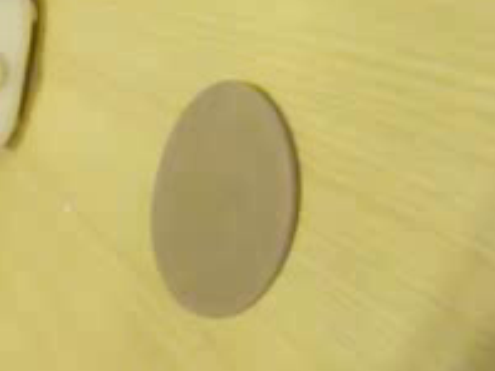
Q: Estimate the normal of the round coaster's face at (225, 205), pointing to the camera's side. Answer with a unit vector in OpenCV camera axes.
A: (-0.81, -0.03, -0.59)
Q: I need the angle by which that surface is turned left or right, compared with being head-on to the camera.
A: Left by 55°
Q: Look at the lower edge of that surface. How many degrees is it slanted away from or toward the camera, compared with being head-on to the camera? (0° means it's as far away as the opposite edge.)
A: Toward the camera by 3°
